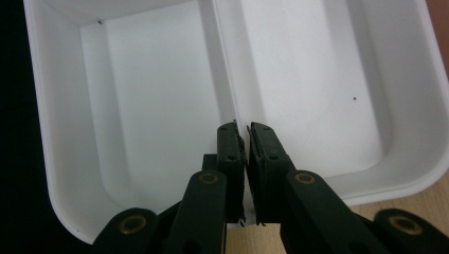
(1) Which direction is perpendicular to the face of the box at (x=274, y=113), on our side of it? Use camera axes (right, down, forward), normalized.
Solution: (-0.08, -0.04, -1.00)
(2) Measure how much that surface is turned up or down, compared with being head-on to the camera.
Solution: 6° up
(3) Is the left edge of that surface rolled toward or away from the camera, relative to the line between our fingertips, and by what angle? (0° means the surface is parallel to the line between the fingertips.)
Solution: 5° away
